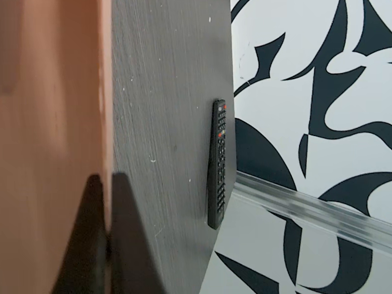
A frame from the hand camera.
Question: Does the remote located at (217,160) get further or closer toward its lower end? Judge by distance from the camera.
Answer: Further.

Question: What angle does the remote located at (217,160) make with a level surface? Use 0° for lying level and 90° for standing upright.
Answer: 4 deg.

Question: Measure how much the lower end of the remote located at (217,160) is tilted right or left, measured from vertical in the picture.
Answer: Left by 2 deg.

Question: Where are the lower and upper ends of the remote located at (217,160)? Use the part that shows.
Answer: (215,229) and (219,99)

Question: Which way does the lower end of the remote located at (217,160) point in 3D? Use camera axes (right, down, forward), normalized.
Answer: [-0.08, 0.96, 0.27]

